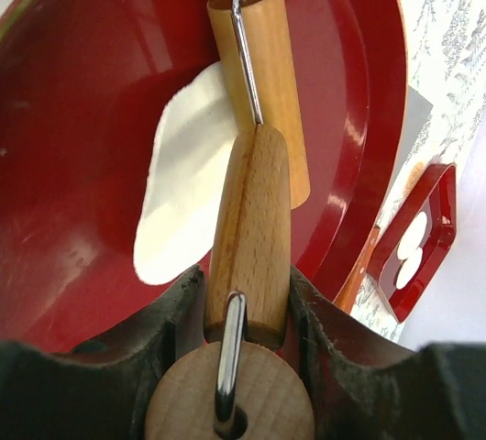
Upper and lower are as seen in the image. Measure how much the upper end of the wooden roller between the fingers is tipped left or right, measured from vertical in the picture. 1 degree right
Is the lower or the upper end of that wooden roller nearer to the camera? the lower end
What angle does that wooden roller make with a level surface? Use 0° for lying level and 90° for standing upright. 42 degrees
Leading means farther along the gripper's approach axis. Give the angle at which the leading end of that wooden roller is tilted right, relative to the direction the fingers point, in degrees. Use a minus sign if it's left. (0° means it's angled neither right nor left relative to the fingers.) 2
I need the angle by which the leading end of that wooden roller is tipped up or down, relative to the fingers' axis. 2 degrees down
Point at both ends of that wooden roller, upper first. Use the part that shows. column 257, row 126 and column 252, row 349
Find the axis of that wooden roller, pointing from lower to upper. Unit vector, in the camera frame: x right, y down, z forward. x=0.04, y=-0.74, z=0.67
